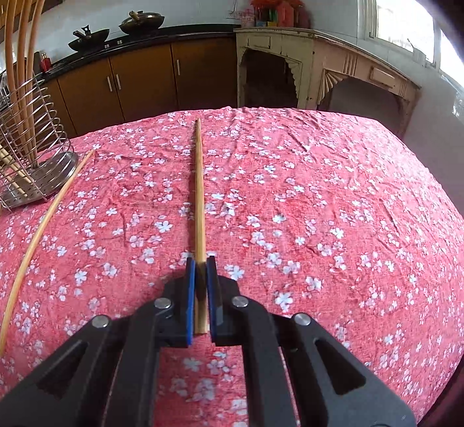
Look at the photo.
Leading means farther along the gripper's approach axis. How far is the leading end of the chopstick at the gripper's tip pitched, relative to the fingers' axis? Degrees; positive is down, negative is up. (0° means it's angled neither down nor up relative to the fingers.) -36
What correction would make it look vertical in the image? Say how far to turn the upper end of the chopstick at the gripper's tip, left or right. turn it 1° right
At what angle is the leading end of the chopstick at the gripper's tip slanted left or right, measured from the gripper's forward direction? 1° left
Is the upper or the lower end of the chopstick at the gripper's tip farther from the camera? the upper end
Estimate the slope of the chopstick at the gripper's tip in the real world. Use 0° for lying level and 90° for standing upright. 0°
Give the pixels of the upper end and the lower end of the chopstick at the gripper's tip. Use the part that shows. (198, 118) and (202, 333)
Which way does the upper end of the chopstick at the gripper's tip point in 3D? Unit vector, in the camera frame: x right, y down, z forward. x=-0.11, y=-0.77, z=0.63
